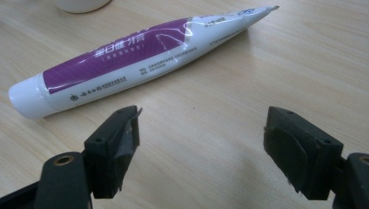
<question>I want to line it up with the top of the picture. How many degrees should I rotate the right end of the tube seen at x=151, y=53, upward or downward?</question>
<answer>turn it downward by 21 deg</answer>
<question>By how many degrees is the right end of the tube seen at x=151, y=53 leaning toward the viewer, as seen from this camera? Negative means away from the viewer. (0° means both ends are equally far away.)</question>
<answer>-6</answer>
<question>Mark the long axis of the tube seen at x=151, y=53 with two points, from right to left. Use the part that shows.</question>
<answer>x=278, y=6 and x=13, y=105</answer>
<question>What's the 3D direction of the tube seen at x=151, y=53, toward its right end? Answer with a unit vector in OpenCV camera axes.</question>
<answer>x=0.91, y=-0.39, z=0.13</answer>
